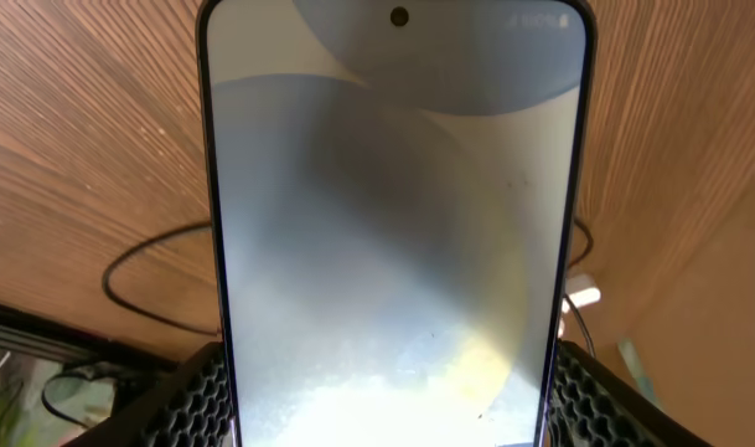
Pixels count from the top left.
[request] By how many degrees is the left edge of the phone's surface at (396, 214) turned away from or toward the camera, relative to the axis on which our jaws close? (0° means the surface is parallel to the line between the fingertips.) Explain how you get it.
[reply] Normal (right, down, forward): (-0.01, 0.41, -0.91)
Line between the fingertips: (1.00, 0.01, 0.00)
Result: 0°
